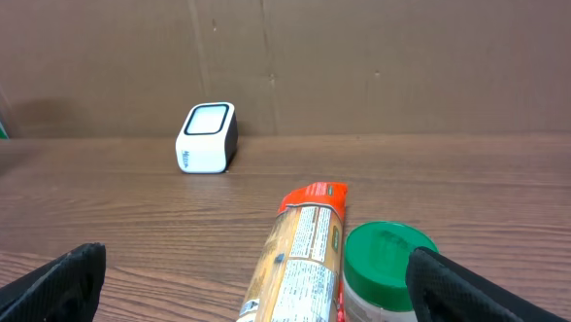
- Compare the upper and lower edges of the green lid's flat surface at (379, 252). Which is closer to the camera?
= lower
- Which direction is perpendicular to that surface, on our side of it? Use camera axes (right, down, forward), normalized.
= [-0.11, -0.86, -0.49]
